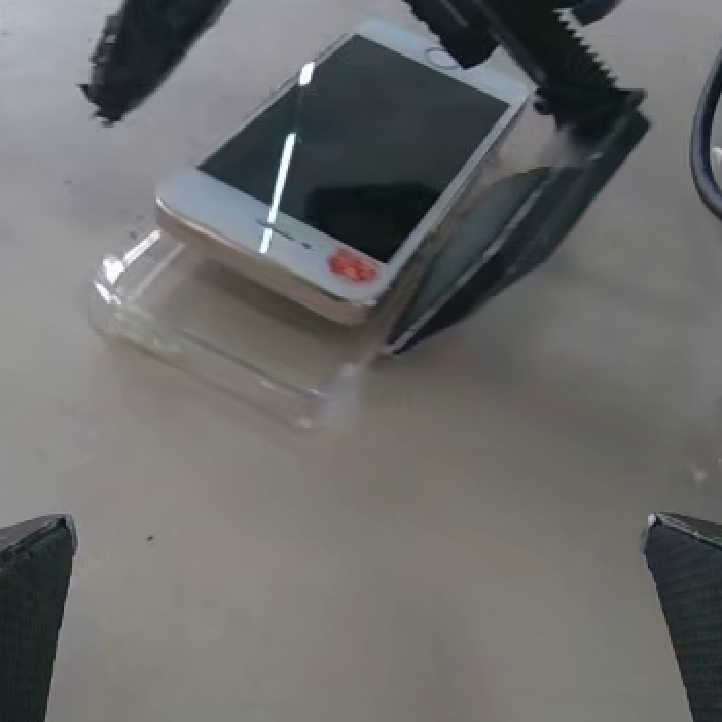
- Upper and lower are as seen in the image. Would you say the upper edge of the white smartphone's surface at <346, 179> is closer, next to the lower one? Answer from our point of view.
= No.
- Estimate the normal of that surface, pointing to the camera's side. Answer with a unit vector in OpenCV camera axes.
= [0.21, -0.69, -0.69]
